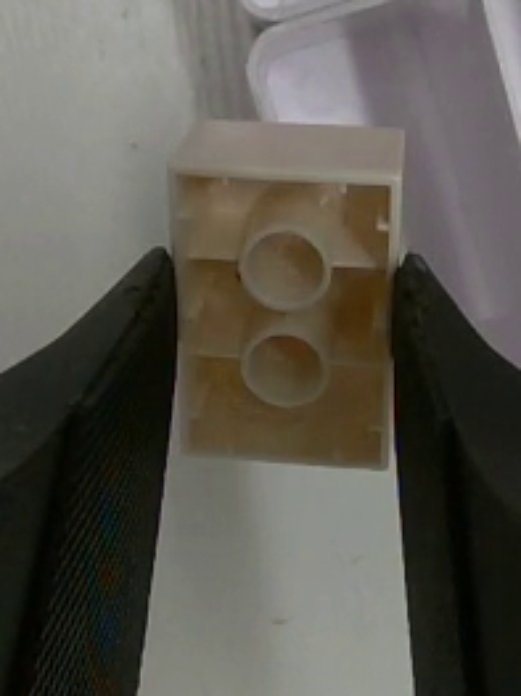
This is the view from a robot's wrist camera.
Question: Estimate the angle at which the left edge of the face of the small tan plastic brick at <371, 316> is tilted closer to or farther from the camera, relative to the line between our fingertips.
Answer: 1° farther

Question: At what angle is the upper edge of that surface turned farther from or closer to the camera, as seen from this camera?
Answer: 23° closer

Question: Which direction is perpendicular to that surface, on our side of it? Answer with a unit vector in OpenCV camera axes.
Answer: (-0.08, 0.41, -0.91)

